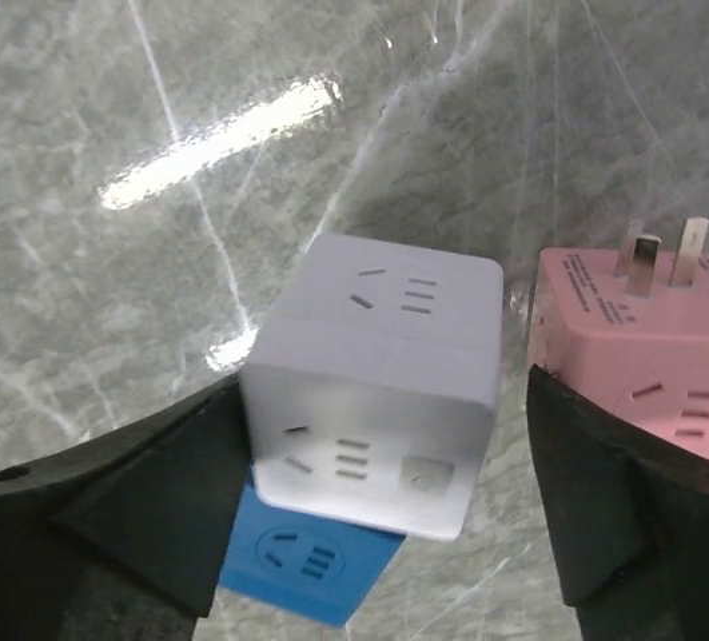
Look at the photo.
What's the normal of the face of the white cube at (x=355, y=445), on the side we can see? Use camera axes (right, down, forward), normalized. (-0.26, 0.56, -0.79)
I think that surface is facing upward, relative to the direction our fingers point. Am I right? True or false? True
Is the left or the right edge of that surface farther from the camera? Left
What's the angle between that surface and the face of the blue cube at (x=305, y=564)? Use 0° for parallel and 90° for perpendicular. 7 degrees
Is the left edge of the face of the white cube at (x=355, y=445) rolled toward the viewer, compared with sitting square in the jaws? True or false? False
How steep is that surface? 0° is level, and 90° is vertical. 8 degrees
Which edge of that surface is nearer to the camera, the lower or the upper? Upper
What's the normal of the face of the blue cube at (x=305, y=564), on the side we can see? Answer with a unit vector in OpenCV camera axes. (-0.17, 0.49, -0.85)
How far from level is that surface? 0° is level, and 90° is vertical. 1 degree
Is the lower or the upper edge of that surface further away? Lower
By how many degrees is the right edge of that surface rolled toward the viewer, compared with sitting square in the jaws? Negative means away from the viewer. 4
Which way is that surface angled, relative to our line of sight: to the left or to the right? Left
